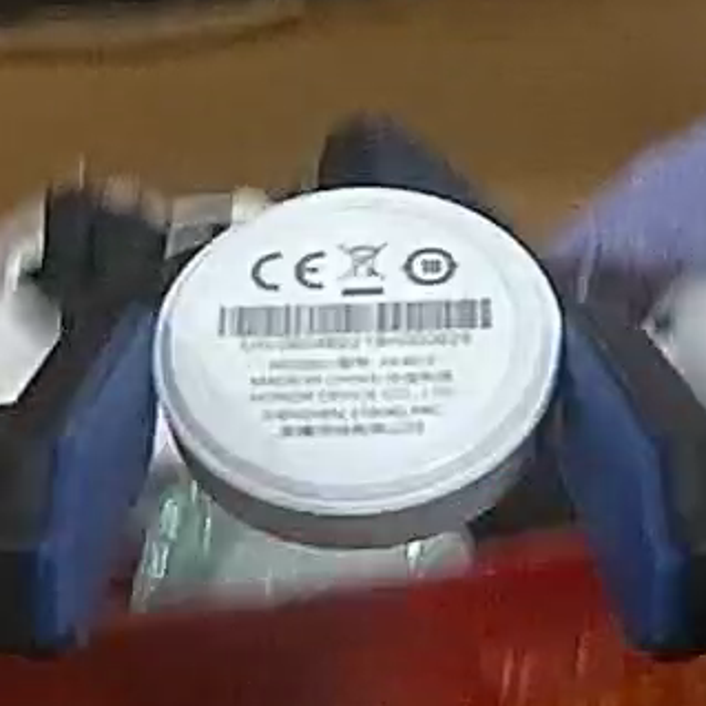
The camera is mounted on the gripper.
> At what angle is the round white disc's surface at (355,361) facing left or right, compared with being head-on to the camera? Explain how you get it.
Normal (right, down, forward): (-0.04, -0.59, -0.80)
Result: 3 degrees left
